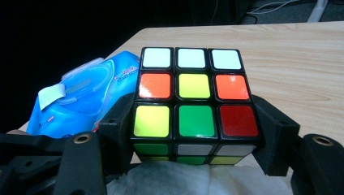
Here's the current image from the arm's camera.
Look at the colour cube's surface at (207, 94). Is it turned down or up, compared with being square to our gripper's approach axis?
Up
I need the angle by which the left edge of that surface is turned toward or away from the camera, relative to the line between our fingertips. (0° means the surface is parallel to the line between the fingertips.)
2° toward
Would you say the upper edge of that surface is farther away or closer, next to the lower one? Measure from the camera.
Farther away
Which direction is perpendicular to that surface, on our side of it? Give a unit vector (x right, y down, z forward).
[0.04, -0.46, -0.89]
